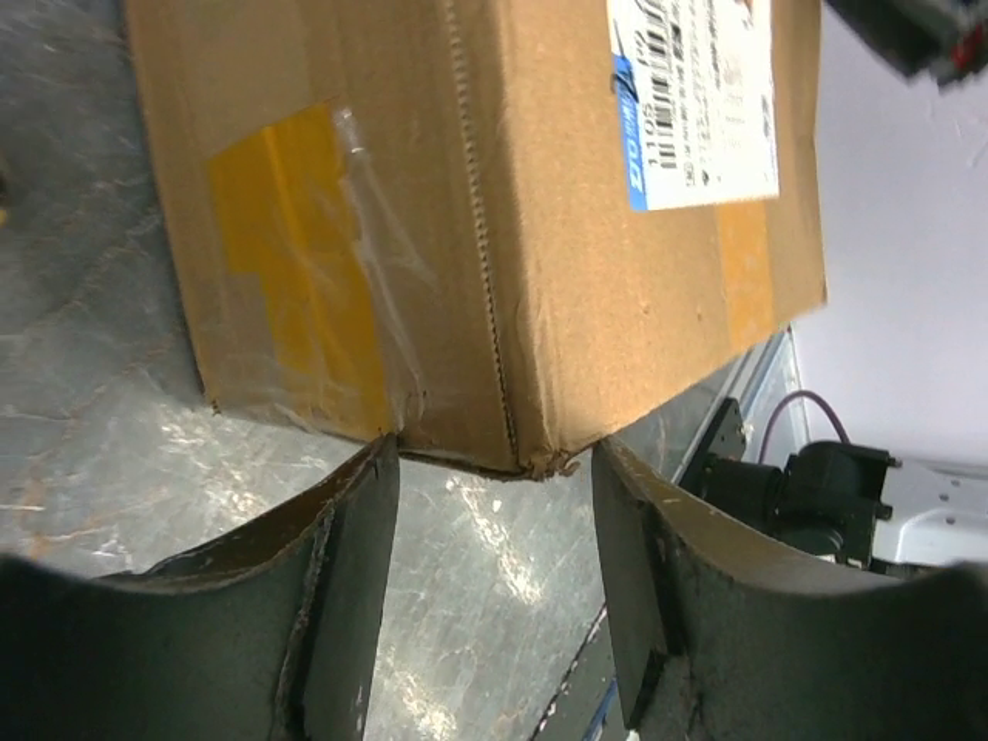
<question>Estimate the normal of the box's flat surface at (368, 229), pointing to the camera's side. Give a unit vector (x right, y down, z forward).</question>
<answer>[-0.62, 0.23, -0.75]</answer>
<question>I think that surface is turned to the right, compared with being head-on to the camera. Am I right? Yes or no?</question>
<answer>No.</answer>
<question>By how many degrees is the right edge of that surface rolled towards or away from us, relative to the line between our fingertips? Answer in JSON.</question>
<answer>{"direction": "towards", "degrees": 38}</answer>
